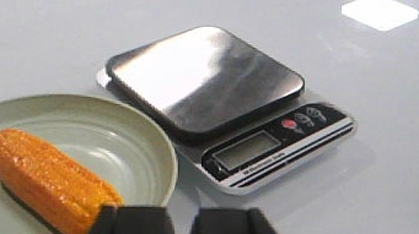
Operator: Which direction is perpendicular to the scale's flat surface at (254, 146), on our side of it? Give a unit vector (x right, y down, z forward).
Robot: x=0.12, y=-0.76, z=-0.64
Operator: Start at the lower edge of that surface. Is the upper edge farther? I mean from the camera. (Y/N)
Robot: Y
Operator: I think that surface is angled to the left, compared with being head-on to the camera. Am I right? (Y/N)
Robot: N
